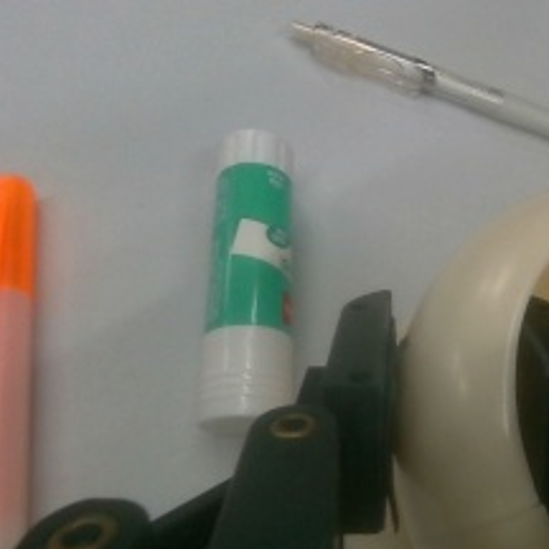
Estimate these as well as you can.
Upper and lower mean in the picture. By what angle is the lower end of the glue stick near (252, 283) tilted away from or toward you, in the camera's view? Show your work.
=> Ends: lower (244, 433); upper (262, 131)
Axis, upper to lower (right, down, forward): [-0.04, 0.89, -0.45]
Result: toward me by 28 degrees
